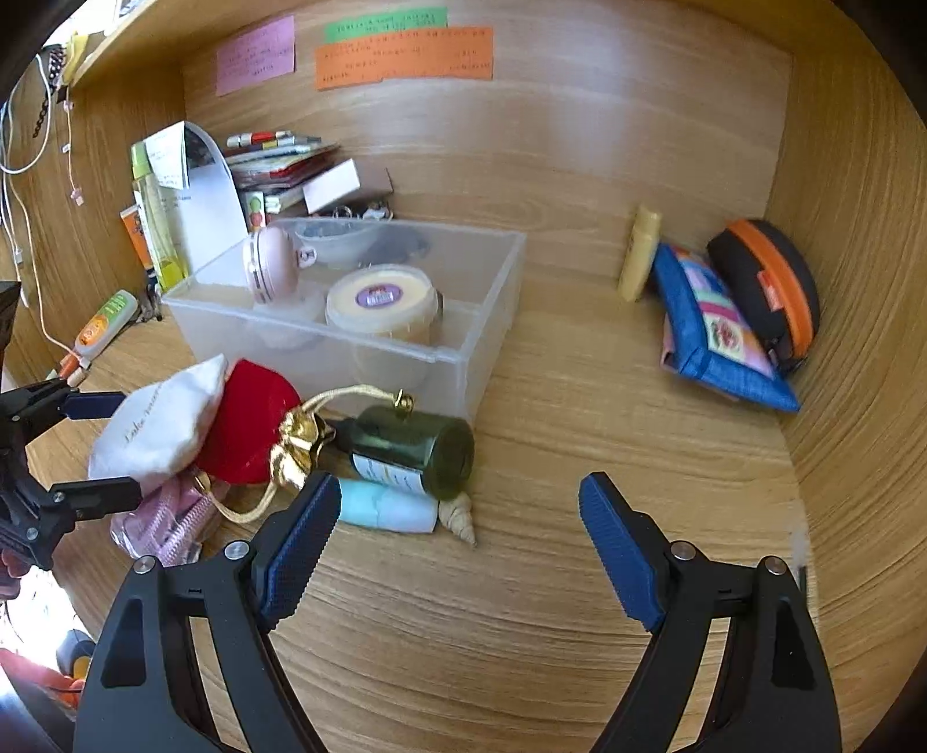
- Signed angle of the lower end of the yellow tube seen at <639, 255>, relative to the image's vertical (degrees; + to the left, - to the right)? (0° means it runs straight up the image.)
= 15
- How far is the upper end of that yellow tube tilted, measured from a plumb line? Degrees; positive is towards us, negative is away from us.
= 2
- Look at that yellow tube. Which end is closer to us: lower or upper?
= Upper
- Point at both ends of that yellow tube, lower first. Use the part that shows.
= <626, 301> and <651, 208>
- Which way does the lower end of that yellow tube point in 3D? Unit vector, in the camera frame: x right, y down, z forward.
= x=-0.01, y=0.71, z=0.71
